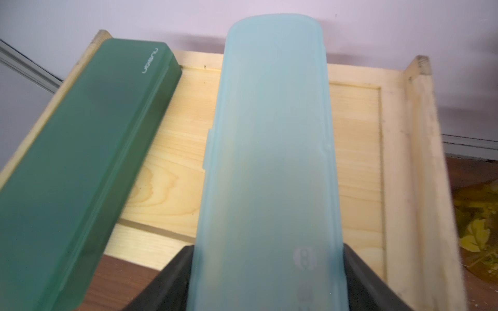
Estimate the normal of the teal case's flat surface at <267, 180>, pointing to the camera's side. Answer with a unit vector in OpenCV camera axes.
[-0.09, -0.33, -0.94]

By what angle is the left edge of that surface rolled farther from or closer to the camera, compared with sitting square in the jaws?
Farther from the camera by 3°

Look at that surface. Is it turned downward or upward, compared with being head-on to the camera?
Upward

